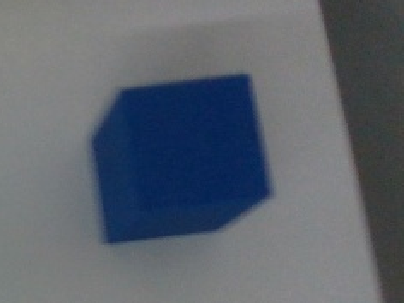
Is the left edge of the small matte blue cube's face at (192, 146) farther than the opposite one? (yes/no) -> no
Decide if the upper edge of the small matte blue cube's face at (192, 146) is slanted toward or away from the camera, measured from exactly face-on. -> away
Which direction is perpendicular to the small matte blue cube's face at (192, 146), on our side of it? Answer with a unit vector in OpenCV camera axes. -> x=0.33, y=-0.33, z=-0.88
